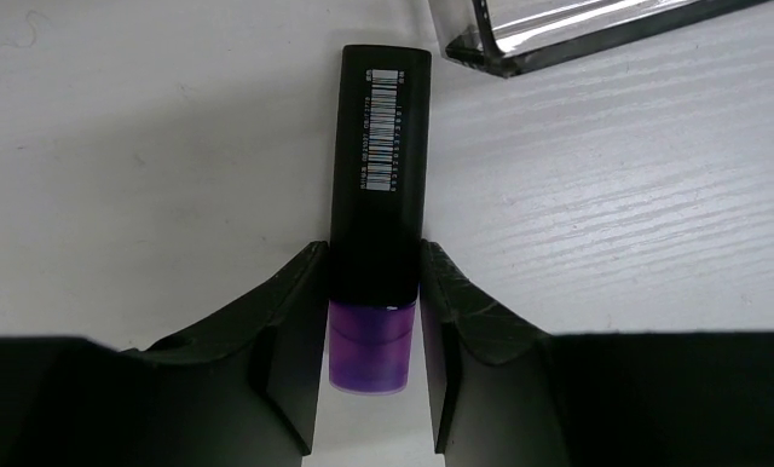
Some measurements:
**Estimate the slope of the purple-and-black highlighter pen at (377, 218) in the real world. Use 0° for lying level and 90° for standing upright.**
5°

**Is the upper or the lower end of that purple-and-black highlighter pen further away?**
the lower end

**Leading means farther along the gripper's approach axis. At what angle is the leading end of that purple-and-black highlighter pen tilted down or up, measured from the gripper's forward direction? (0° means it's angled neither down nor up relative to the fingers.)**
up by 51°

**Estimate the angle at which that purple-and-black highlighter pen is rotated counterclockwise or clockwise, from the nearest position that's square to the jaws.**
clockwise by 6°

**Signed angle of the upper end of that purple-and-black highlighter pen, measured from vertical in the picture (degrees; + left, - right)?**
-4

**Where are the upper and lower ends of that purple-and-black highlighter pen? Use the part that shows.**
(390, 46) and (364, 393)

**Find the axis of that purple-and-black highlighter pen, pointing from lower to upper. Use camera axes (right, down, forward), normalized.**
x=0.08, y=-0.96, z=-0.28

